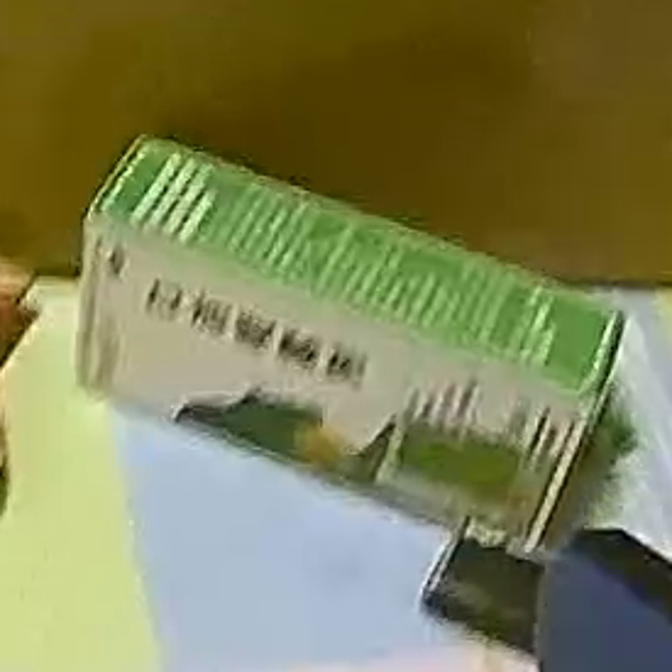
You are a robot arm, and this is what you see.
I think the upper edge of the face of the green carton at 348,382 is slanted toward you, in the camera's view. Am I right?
yep
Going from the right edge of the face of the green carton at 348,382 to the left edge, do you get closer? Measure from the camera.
nope
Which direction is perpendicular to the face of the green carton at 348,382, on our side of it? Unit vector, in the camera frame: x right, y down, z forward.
x=-0.33, y=0.64, z=-0.69
